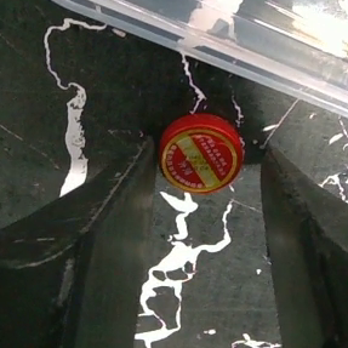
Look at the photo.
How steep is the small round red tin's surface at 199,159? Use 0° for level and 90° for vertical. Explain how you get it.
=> Normal (right, down, forward): x=-0.05, y=0.56, z=-0.82
Up: x=-0.04, y=0.61, z=-0.79
Result: 4°
